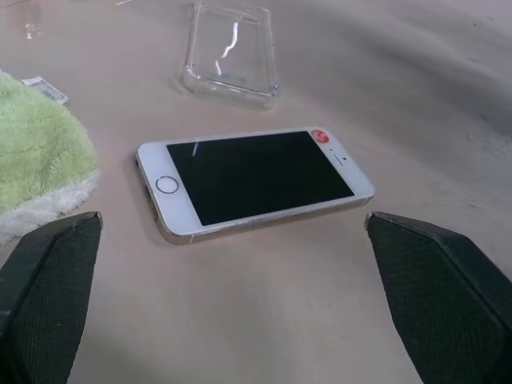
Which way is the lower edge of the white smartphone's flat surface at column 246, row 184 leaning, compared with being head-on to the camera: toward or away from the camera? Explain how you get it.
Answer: Normal (right, down, forward): x=0.34, y=-0.63, z=-0.70
Result: Toward.
